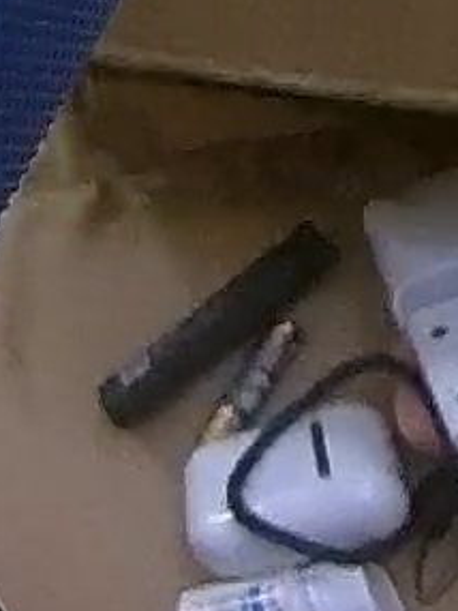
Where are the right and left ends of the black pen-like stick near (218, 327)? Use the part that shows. (330, 236) and (105, 414)
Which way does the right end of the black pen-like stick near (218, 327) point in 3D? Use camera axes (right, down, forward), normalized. (0.75, -0.65, -0.13)
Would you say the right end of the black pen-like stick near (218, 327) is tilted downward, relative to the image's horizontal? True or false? false
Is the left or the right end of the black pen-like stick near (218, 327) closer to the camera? right
